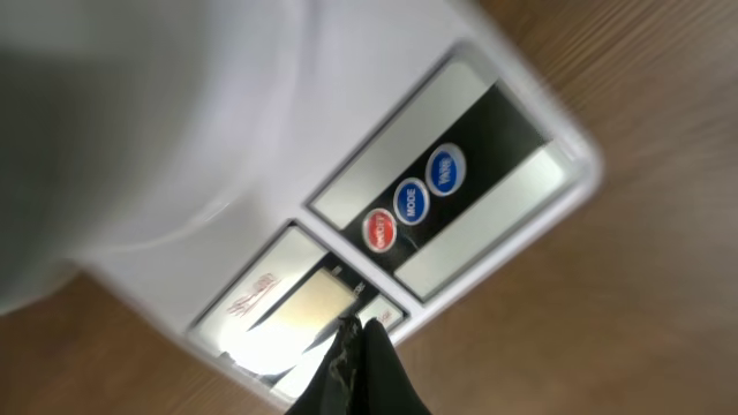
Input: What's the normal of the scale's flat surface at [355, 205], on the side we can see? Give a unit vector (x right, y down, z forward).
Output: [-0.05, 0.39, -0.92]
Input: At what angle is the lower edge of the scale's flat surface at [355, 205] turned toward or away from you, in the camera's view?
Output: 23° away
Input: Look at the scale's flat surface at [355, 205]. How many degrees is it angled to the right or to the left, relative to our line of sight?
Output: 5° left
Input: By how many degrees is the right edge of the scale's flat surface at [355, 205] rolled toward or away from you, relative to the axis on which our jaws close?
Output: 3° toward
